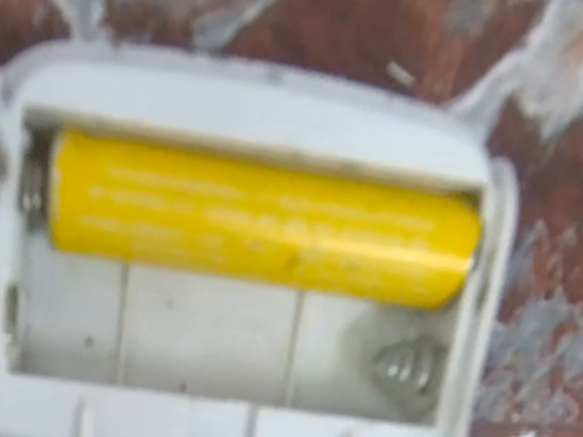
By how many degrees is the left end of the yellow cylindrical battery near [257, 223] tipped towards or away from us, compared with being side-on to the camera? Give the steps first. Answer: Ends: left [47, 182]; right [472, 264]
Axis, right to left (right, down, forward): x=-0.96, y=-0.20, z=-0.18
Result: 9 deg towards
